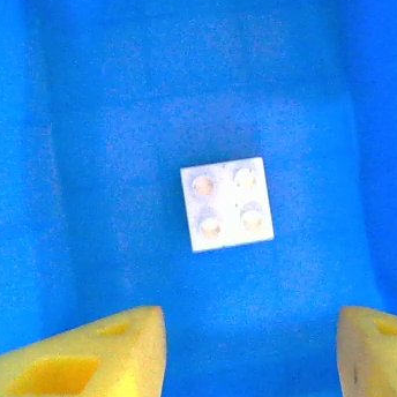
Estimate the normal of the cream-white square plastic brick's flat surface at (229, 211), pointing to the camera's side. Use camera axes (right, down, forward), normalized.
[-0.03, 0.16, -0.99]
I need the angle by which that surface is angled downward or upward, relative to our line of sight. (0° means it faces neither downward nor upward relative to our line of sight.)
11° downward
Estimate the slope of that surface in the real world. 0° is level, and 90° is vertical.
6°
